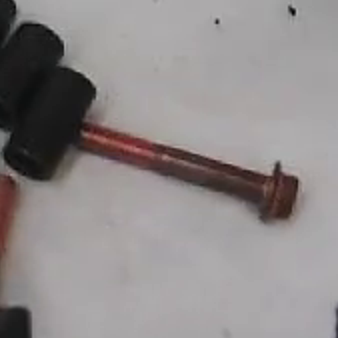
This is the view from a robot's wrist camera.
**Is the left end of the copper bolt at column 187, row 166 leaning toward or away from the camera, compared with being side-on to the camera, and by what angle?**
away from the camera by 1 deg

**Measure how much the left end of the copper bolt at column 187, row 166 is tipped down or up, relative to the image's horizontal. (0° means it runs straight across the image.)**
up by 17 deg

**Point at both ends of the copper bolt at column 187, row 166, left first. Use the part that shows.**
column 79, row 134 and column 296, row 200

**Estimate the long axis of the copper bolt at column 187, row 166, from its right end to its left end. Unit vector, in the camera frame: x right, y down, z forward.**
[-0.96, -0.29, 0.04]

